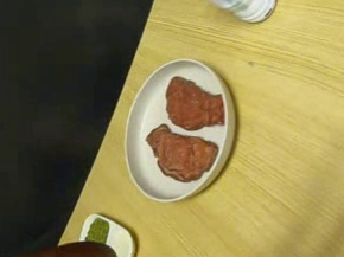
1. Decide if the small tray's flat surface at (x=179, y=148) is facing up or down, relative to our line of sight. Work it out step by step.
Normal (right, down, forward): [-0.75, -0.18, -0.63]
Result: Up.
